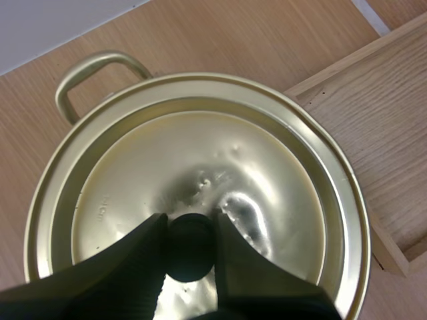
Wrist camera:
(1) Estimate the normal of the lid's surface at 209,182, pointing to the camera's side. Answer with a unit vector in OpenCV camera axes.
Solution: [-0.05, -0.05, -1.00]
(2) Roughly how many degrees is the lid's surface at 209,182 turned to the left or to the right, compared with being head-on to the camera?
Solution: 3 deg to the left
